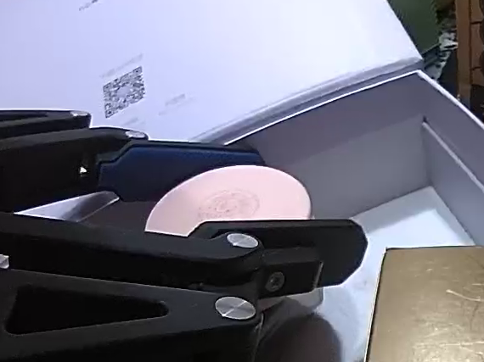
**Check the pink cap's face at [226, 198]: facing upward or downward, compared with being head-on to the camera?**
Up

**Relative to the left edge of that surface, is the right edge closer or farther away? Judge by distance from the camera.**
Closer

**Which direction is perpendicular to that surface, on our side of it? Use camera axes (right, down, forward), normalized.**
[-0.27, -0.75, -0.60]

